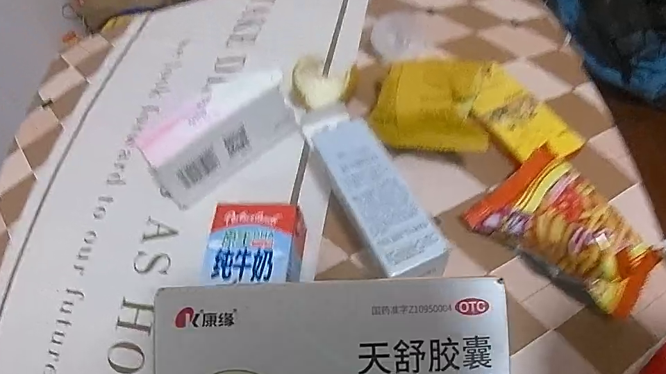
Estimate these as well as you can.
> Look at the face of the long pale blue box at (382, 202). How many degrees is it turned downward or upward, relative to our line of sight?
upward by 33°
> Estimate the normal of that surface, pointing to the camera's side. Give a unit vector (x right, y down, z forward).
x=-0.09, y=-0.57, z=-0.82
